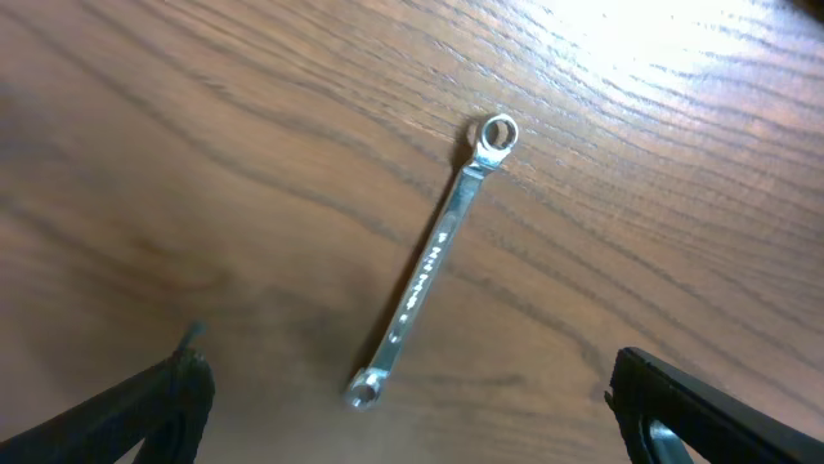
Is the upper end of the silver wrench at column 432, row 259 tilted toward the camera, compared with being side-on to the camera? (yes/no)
yes
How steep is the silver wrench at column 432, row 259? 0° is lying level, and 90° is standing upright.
3°
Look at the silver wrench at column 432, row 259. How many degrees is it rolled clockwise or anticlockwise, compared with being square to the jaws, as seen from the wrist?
23° clockwise
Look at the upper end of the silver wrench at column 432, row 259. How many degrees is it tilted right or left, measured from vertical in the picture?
26° right
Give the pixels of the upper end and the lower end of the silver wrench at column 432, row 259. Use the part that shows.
column 503, row 113 and column 358, row 409
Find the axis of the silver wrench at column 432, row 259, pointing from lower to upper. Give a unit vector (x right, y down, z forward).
(0.40, -0.87, -0.31)
